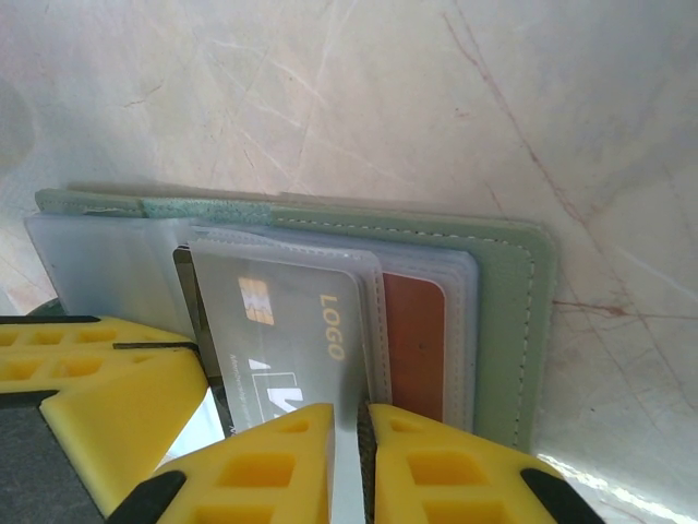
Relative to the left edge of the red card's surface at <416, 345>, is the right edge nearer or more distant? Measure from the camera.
nearer
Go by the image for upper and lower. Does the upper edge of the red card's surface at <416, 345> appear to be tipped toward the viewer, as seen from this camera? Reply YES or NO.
YES
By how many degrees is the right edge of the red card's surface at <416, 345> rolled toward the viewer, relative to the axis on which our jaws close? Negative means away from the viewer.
24
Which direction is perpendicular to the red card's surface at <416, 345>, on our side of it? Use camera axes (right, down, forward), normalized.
[-0.40, 0.40, -0.83]
